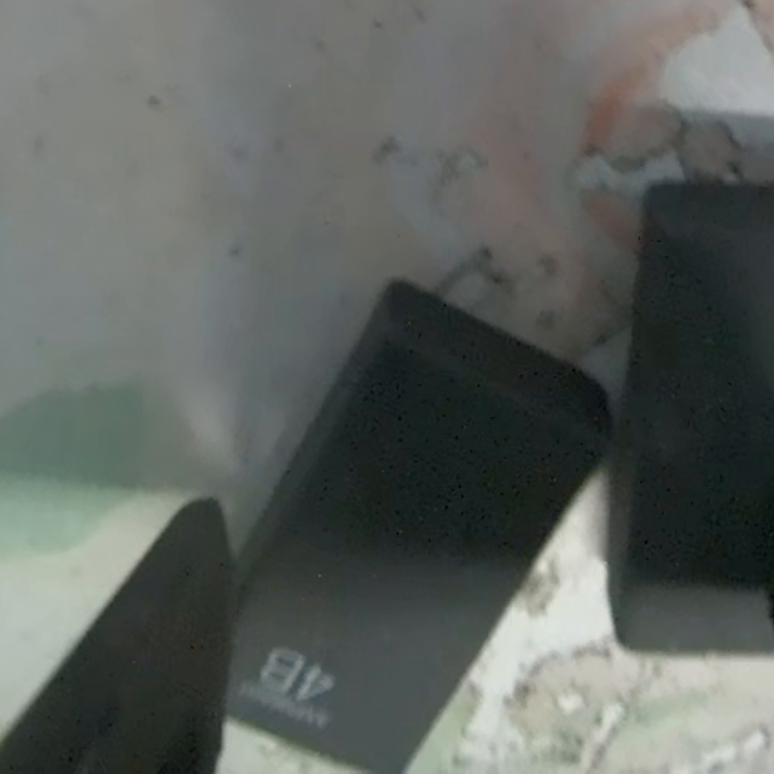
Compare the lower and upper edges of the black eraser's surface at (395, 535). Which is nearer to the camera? upper
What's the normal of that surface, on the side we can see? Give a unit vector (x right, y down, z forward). x=-0.07, y=0.61, z=-0.79
